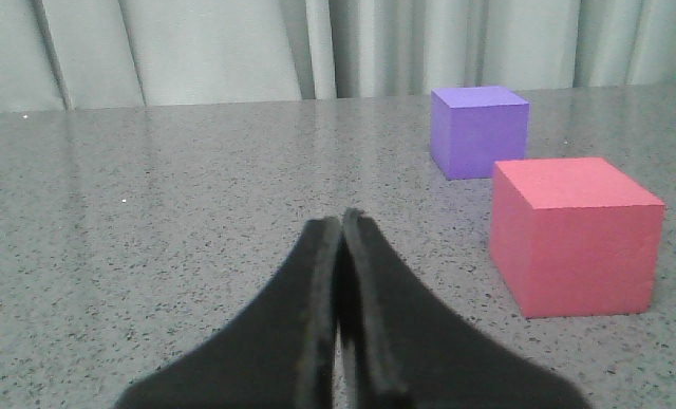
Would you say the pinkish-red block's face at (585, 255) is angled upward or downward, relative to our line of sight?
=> down
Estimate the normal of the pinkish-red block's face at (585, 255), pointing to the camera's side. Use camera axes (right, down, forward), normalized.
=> x=0.00, y=0.44, z=-0.90
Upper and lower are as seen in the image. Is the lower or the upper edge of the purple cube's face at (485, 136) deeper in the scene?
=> lower
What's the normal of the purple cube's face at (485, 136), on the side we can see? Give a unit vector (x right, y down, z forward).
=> x=0.06, y=0.45, z=-0.89
